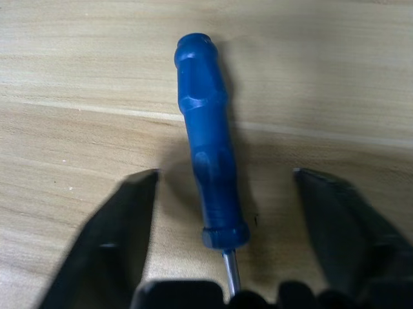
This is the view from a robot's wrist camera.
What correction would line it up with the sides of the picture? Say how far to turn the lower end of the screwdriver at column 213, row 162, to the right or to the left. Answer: turn it left by 10 degrees
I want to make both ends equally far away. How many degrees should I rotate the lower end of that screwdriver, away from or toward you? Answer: turn it away from me by 8 degrees
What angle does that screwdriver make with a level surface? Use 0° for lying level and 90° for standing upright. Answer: 5 degrees
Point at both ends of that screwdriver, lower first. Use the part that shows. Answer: column 236, row 295 and column 190, row 33
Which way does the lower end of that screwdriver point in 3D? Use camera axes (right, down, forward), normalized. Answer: x=0.17, y=0.98, z=-0.14
